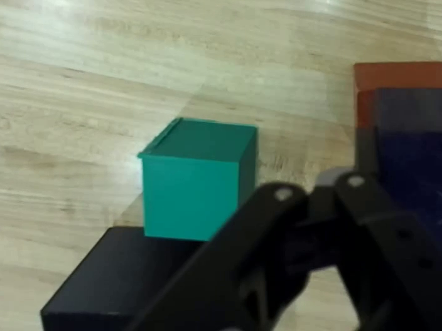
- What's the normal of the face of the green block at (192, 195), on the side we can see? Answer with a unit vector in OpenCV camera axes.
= [-0.24, 0.42, -0.87]
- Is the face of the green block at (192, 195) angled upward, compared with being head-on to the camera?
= No.
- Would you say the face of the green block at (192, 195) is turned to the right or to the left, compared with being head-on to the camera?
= Left.
